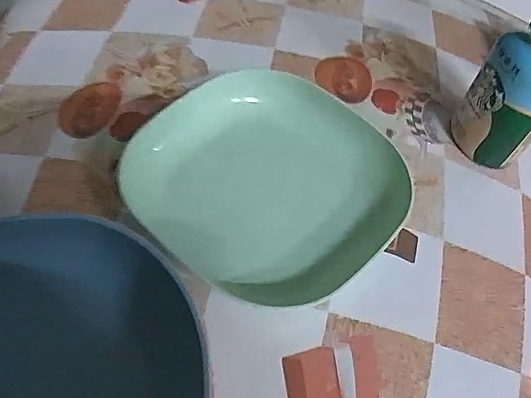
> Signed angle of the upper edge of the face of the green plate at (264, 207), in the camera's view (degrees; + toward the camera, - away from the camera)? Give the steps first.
Normal (right, down, forward): (0.08, -0.50, -0.86)
Result: -29
